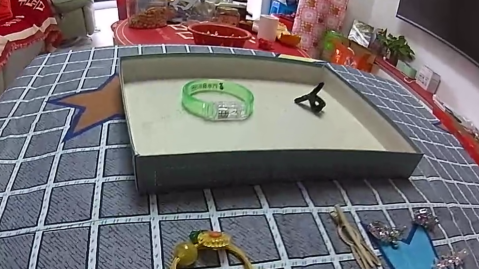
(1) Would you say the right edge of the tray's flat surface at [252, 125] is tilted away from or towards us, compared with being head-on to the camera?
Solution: away
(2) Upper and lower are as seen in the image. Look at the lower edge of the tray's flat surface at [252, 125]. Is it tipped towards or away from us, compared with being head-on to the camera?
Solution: towards
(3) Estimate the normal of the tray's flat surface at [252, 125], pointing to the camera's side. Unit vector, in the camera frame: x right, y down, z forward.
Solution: x=0.18, y=-0.83, z=-0.53
